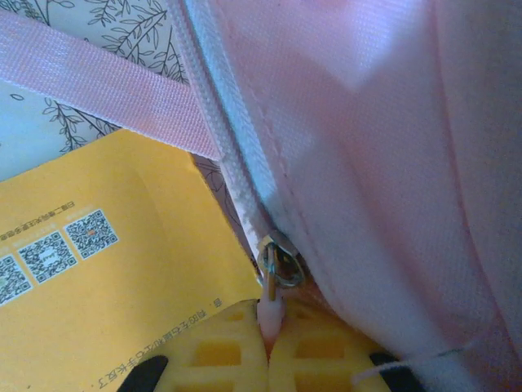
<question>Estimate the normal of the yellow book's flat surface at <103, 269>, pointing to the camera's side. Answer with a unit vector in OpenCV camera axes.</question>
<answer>[0.34, -0.06, -0.94]</answer>
